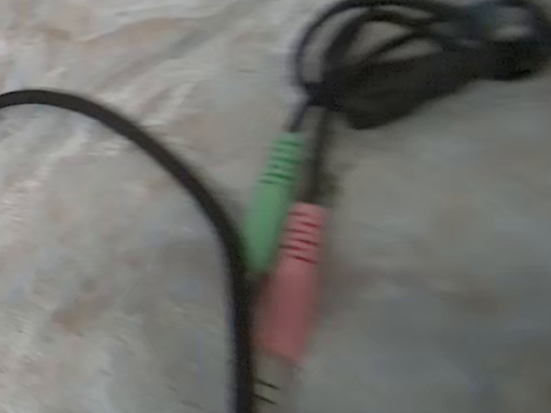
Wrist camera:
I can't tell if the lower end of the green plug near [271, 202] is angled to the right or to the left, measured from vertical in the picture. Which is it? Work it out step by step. Ends: lower [251, 271]; upper [293, 131]
Result: left
